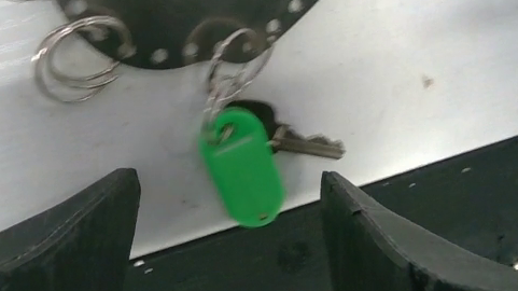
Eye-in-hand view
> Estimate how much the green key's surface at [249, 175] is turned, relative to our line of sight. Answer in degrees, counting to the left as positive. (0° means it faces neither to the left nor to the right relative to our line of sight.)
-20
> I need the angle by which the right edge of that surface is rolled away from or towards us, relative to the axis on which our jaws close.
Away from us by 18 degrees.
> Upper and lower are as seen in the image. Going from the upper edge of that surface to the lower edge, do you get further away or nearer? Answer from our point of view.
Further away.
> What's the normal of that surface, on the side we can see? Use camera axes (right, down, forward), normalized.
x=0.33, y=0.35, z=-0.88
